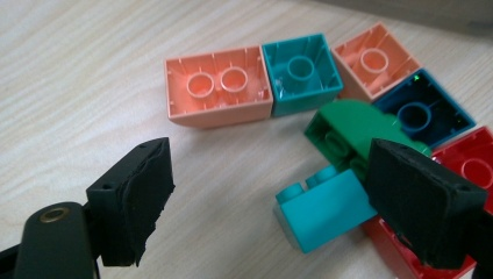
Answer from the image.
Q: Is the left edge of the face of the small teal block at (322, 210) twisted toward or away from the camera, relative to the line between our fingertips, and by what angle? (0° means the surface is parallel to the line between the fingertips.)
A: 3 deg away
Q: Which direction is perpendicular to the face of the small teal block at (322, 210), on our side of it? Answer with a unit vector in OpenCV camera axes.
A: x=-0.05, y=-0.26, z=-0.97
